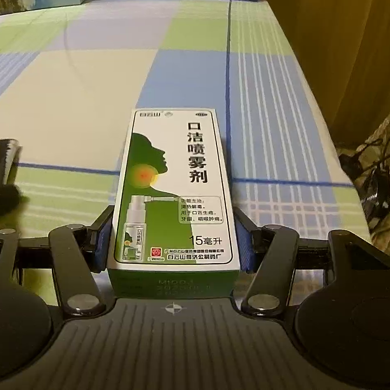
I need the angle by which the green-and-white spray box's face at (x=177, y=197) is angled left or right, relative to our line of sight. 0 degrees.
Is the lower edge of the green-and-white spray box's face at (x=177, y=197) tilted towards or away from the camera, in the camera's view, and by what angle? 37 degrees towards.
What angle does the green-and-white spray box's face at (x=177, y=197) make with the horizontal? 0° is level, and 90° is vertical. 3 degrees.
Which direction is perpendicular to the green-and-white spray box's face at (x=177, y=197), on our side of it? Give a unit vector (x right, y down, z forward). x=0.04, y=-0.61, z=-0.79
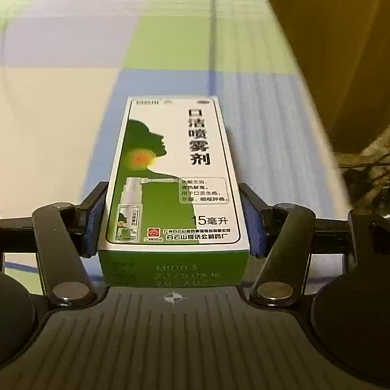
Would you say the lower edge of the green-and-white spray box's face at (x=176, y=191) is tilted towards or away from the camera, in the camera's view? Towards.
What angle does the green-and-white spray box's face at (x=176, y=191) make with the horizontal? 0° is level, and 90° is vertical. 11 degrees.
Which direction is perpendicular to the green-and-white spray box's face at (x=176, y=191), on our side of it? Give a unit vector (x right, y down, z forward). x=0.03, y=-0.69, z=-0.72
